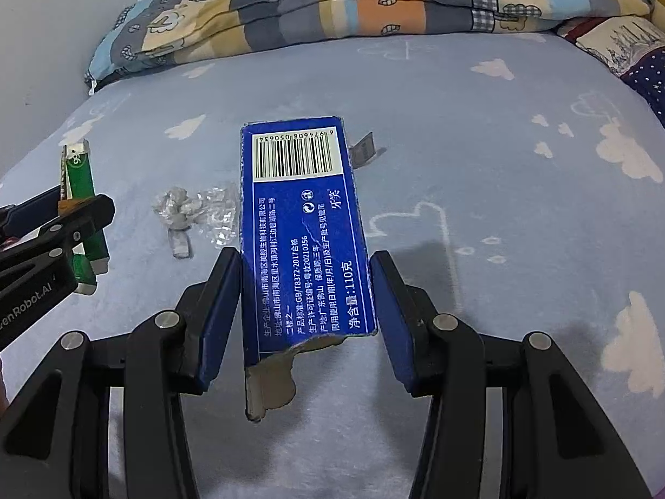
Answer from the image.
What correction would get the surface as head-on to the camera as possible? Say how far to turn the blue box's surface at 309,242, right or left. turn it 4 degrees right
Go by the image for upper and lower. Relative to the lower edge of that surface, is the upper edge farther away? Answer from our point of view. yes
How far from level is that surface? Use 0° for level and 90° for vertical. 17 degrees
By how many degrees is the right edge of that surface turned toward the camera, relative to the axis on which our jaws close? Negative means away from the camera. 5
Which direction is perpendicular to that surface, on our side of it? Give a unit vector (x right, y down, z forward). [-0.01, -0.37, -0.93]
